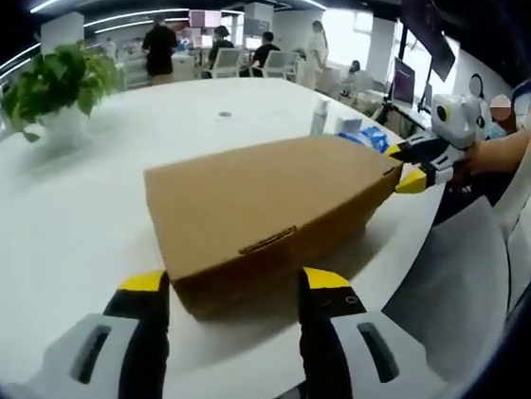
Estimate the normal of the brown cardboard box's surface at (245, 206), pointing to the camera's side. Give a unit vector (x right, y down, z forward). (0.02, -0.81, -0.59)
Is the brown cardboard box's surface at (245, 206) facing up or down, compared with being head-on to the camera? Up.
